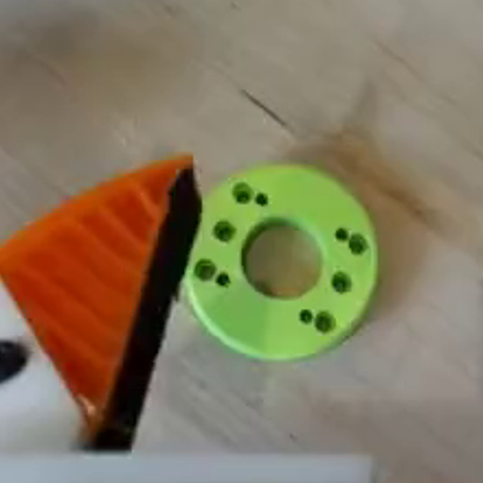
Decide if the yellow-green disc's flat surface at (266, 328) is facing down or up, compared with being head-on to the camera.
up
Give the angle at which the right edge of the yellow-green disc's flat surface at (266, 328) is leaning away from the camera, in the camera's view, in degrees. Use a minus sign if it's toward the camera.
2
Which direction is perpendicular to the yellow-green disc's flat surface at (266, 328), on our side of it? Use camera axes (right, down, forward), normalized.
(0.00, -0.26, -0.97)
